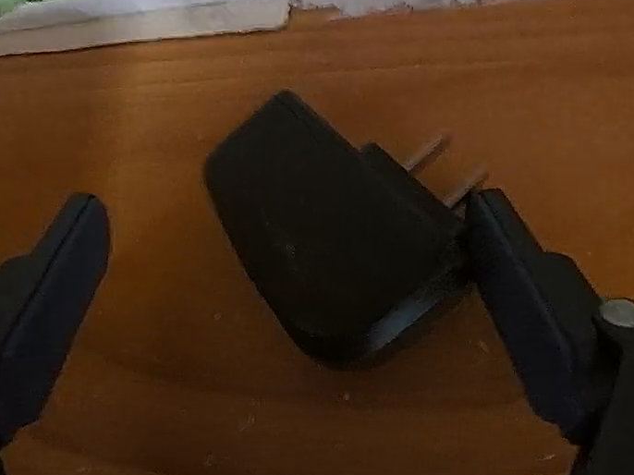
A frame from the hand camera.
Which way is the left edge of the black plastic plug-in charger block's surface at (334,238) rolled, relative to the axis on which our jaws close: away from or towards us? Away from us
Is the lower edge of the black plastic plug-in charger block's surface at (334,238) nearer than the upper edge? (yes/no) Yes
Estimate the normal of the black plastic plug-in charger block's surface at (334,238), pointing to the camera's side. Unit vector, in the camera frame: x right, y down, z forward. x=-0.31, y=-0.24, z=-0.92
